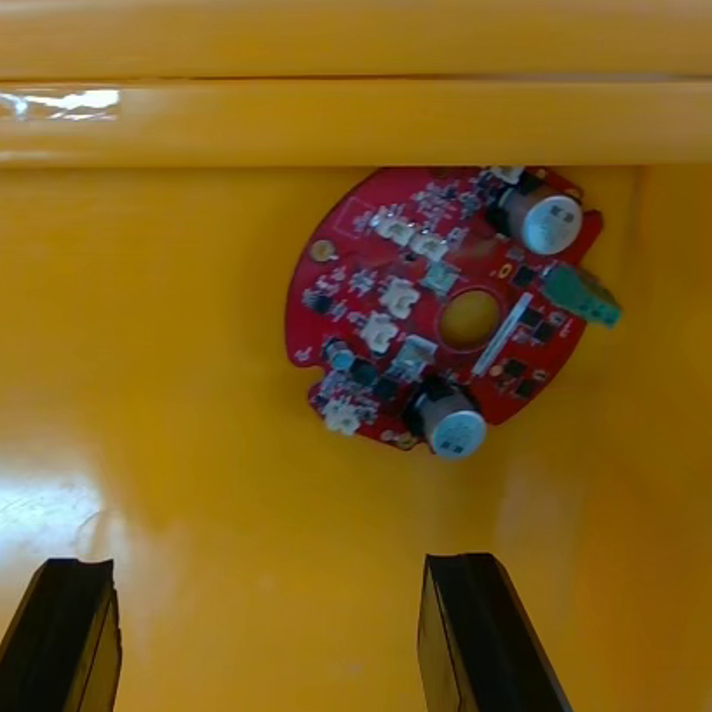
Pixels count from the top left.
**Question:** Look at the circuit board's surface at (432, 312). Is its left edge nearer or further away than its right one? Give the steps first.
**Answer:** Normal (right, down, forward): (0.29, 0.50, -0.82)
Result: Nearer

